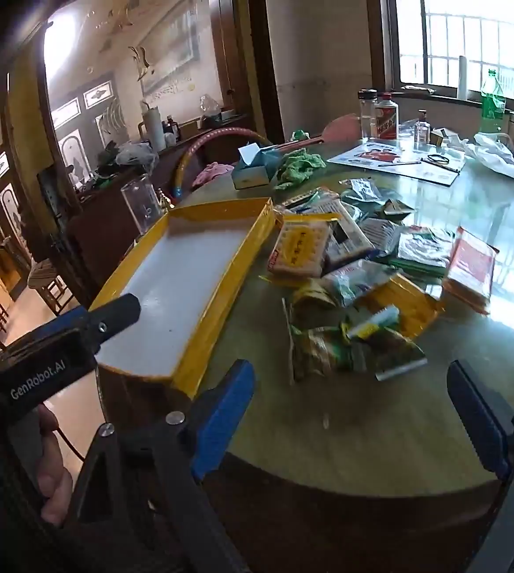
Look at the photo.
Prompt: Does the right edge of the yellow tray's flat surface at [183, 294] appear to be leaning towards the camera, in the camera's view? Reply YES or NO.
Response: YES

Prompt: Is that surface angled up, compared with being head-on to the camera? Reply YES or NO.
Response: YES

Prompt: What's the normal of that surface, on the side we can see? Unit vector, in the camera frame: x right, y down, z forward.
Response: [-0.28, -0.69, -0.66]

